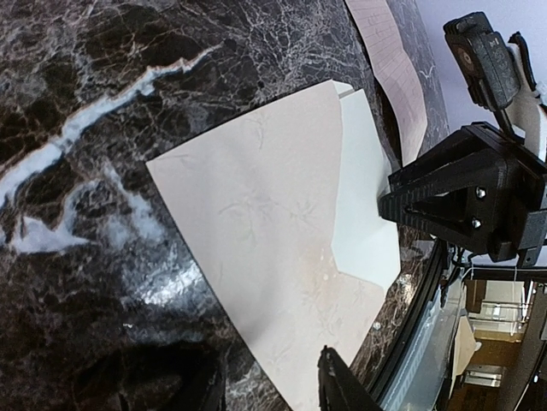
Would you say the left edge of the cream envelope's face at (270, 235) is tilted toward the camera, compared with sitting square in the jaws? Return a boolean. true
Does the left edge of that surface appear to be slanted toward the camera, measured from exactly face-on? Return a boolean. true
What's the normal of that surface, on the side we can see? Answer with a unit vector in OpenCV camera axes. x=0.73, y=-0.02, z=-0.68
